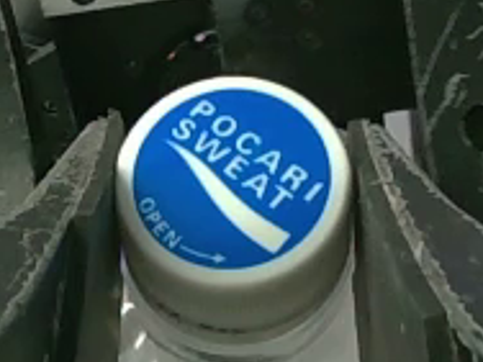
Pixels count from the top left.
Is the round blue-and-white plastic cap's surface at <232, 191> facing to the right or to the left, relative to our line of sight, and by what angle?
2 deg left.
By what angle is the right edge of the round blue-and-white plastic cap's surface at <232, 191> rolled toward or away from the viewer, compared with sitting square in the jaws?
1 deg toward.
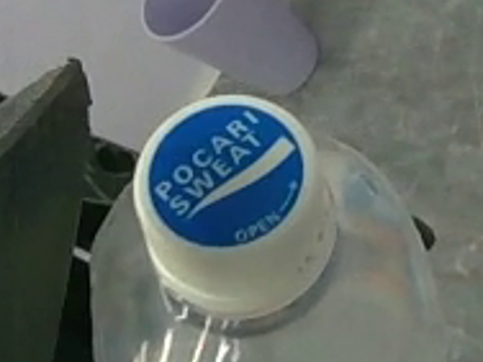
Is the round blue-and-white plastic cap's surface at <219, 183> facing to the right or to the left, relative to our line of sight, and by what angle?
6 deg left.
